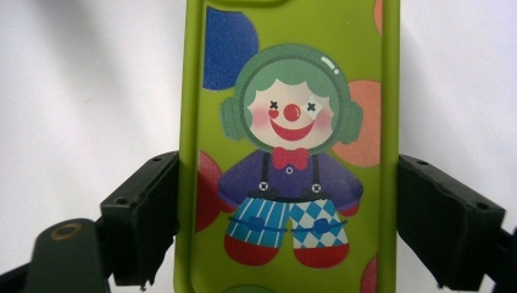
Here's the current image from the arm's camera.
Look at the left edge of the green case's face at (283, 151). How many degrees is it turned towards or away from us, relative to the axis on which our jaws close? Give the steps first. Normal (right, down, forward): (-0.03, -0.05, -1.00)
Line between the fingertips: (1.00, 0.01, 0.01)
Result: away by 2°
